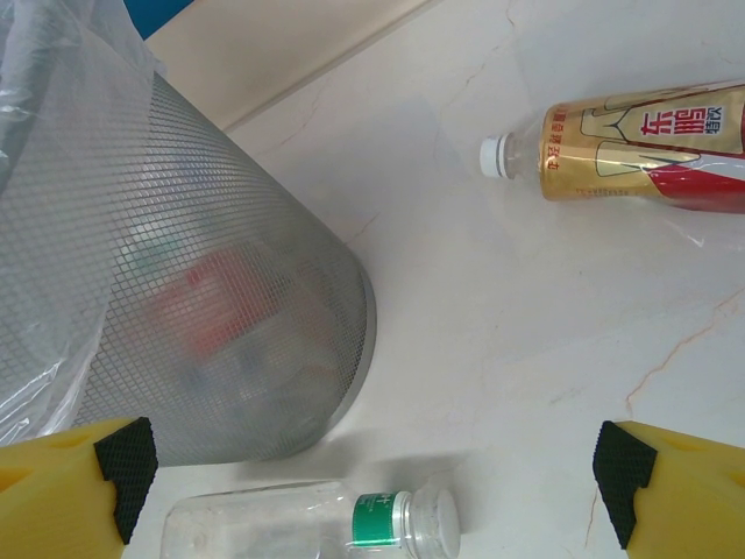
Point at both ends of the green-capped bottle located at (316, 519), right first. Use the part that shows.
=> (459, 519) and (165, 519)
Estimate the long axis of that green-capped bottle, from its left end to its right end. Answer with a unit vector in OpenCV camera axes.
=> (0.91, -0.19, -0.36)
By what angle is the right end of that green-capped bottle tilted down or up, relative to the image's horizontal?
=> 0°.
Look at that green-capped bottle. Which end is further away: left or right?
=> The left end.
